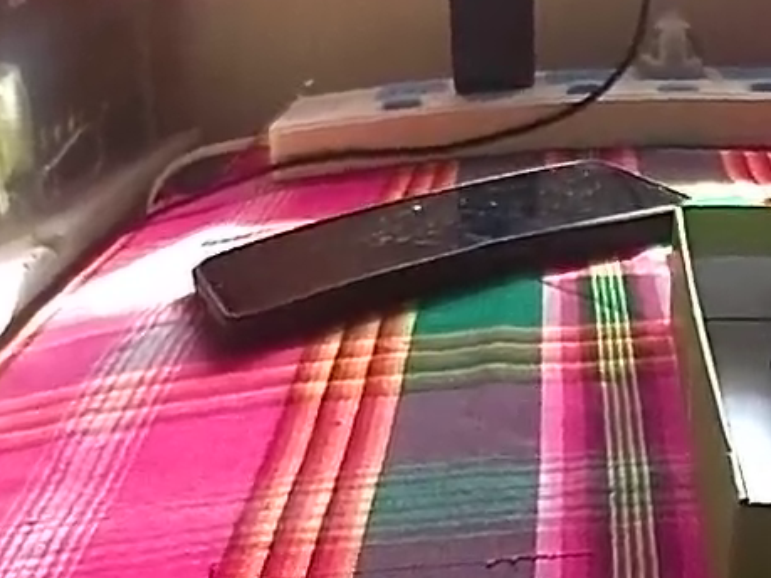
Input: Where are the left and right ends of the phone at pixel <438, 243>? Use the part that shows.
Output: <201, 315> and <680, 192>
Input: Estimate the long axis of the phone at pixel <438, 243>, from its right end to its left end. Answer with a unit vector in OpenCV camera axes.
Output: [-0.93, 0.25, -0.27]
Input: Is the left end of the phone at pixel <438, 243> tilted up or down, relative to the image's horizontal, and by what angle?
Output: down by 14°
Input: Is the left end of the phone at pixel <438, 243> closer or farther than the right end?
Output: closer
